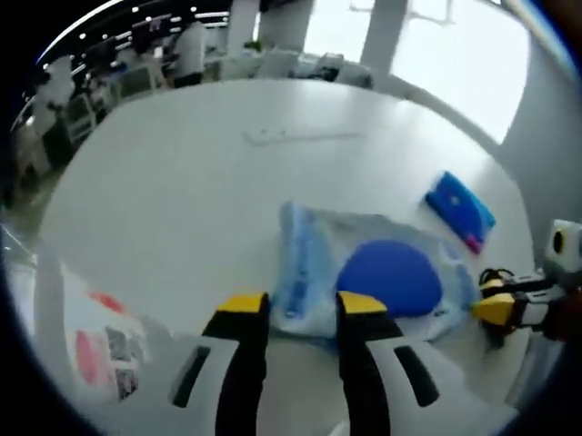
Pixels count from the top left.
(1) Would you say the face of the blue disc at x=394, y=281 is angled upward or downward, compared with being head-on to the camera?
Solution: upward
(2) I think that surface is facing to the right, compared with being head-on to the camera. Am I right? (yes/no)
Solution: yes
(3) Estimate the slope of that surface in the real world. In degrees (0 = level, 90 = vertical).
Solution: 3°
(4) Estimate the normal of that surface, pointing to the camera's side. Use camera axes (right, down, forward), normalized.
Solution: x=0.15, y=-0.61, z=-0.78
